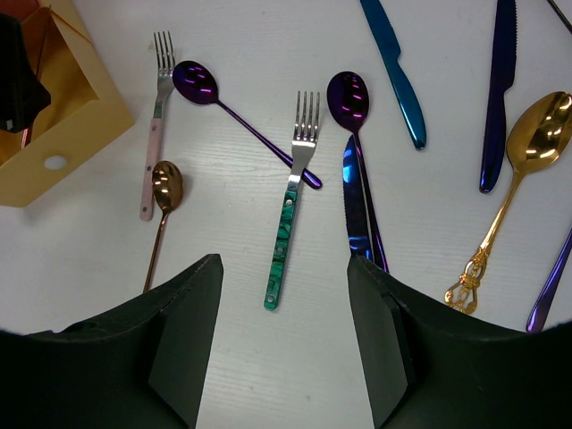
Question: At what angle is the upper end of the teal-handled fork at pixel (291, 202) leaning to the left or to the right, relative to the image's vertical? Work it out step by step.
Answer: Ends: upper (313, 91); lower (269, 310)
Result: To the right by 12°

